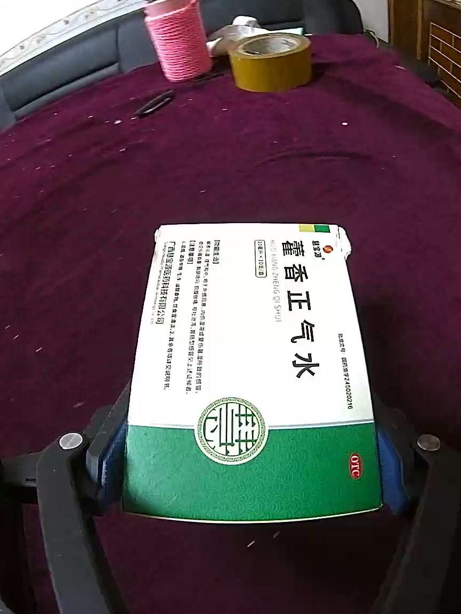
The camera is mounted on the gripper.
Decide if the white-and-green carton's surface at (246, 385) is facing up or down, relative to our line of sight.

Up

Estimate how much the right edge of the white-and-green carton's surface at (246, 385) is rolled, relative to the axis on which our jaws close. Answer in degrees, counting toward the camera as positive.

0

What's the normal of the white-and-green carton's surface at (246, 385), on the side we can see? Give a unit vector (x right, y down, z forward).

(-0.04, -0.50, -0.87)

